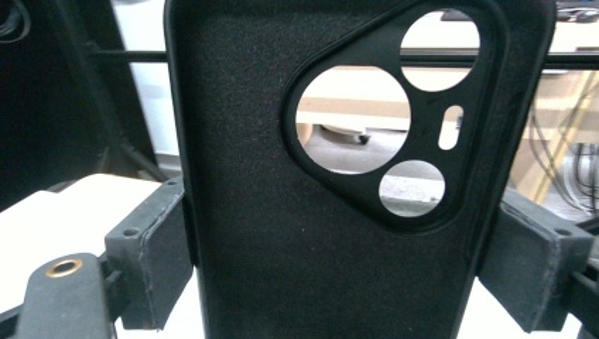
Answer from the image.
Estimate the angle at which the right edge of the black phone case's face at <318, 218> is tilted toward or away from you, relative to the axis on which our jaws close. 3 degrees toward me.
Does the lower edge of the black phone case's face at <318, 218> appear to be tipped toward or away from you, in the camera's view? Away from me.
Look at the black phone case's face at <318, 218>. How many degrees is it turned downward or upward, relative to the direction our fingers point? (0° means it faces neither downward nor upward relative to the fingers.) 3 degrees downward.
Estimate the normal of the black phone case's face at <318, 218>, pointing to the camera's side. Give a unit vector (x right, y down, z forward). x=-0.04, y=0.35, z=-0.94
